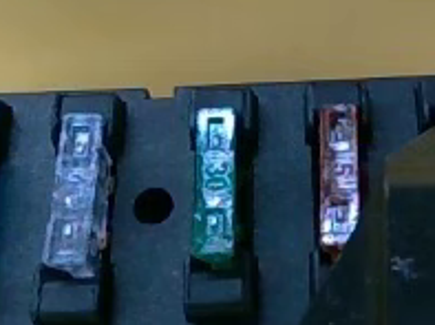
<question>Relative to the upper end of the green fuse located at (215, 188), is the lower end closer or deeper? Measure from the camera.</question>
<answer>Closer.</answer>
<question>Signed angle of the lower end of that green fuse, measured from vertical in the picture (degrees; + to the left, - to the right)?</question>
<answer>1</answer>
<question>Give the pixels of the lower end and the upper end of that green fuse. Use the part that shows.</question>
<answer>(214, 268) and (216, 109)</answer>
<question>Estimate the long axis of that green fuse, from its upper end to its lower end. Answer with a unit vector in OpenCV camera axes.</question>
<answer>(0.00, 0.90, -0.44)</answer>
